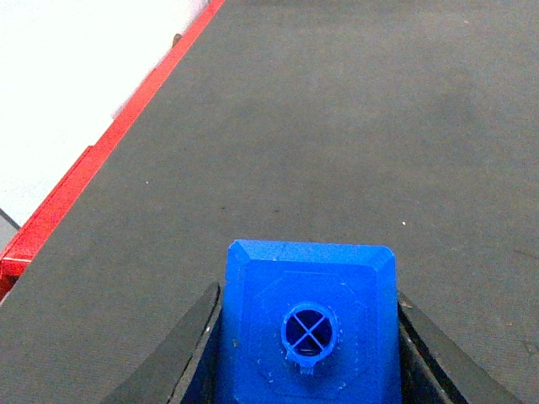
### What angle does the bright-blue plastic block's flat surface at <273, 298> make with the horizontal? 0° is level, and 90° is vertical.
25 deg

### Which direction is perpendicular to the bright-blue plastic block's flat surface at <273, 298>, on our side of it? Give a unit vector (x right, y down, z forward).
[-0.12, -0.31, -0.94]

